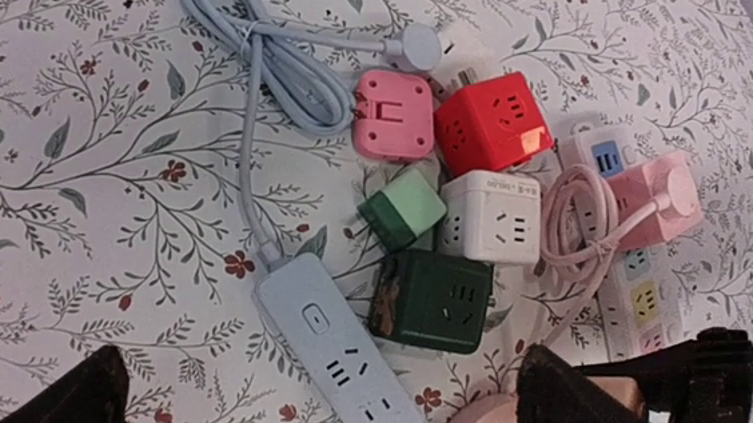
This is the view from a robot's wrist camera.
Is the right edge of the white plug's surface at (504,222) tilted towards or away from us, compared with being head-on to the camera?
away
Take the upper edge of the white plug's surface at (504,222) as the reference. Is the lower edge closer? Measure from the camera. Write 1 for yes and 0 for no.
1
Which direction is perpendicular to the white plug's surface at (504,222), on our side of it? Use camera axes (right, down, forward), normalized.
[0.29, -0.14, -0.95]
